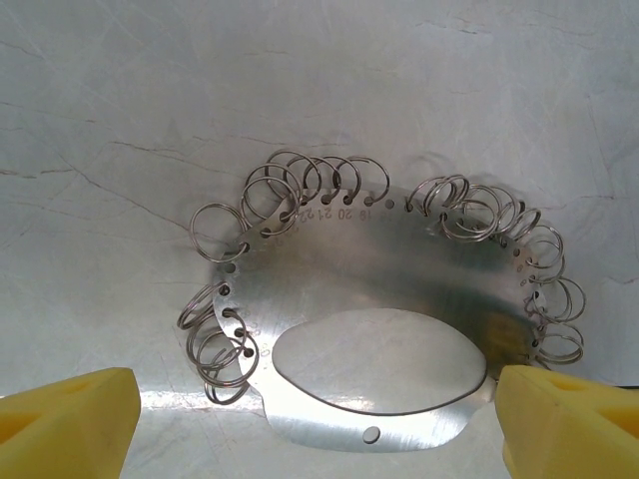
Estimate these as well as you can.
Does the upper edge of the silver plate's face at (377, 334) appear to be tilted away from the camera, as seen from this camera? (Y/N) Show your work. Normal (right, down, forward): (0.33, 0.11, -0.94)
Result: N
